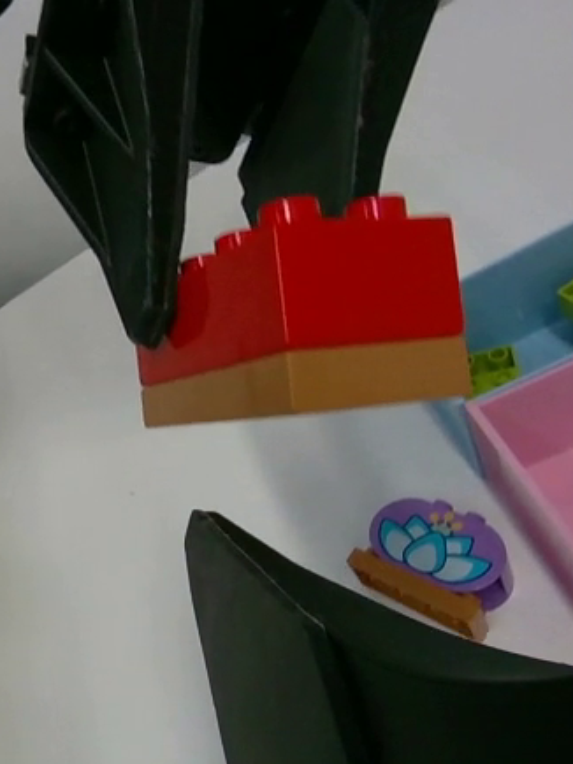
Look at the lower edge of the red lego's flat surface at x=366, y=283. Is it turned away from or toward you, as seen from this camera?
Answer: toward me
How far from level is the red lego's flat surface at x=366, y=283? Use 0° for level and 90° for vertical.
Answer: 57 degrees
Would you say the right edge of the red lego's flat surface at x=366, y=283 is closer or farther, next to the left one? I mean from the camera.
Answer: farther
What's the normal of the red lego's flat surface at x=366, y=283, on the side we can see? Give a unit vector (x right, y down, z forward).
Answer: [0.48, -0.07, -0.88]
